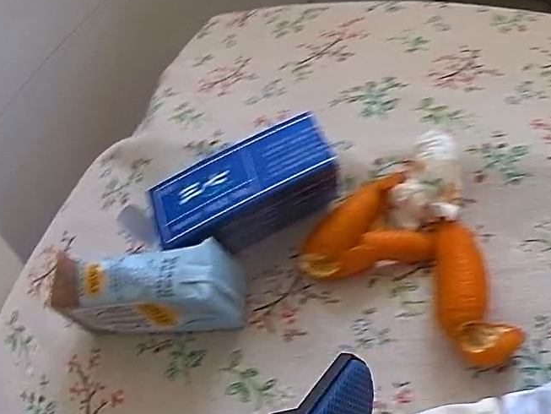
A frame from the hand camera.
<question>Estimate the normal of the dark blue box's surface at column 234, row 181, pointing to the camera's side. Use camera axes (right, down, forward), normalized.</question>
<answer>(-0.27, -0.43, -0.86)</answer>
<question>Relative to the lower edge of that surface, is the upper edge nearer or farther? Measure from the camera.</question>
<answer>Farther.</answer>
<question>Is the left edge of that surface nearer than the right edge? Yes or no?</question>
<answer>No.</answer>
